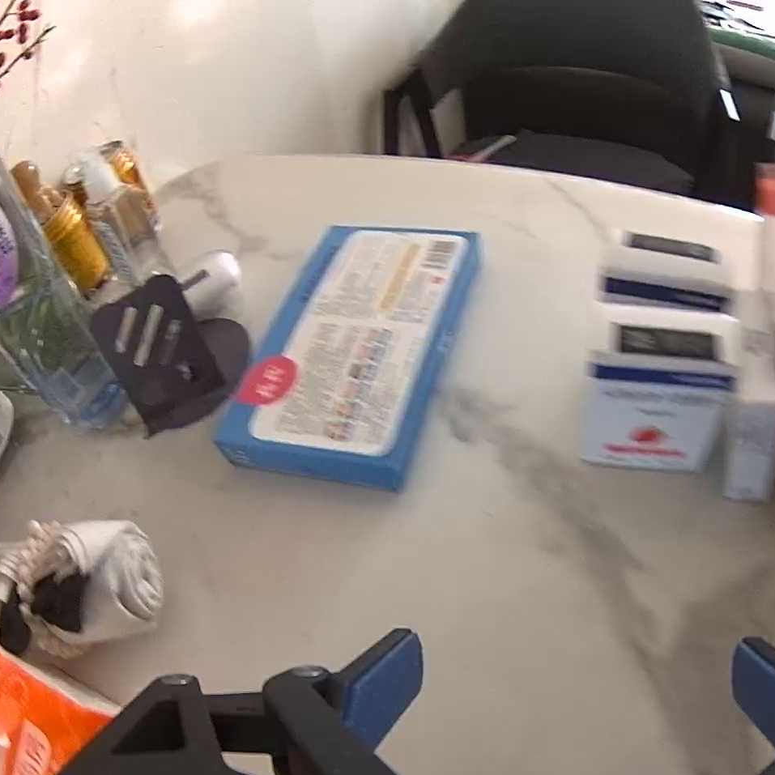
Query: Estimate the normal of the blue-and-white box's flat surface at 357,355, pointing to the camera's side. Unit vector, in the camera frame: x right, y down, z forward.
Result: (-0.20, -0.60, -0.78)
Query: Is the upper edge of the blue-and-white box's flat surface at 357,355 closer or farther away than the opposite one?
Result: Farther away
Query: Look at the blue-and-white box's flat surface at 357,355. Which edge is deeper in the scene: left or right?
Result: The left edge
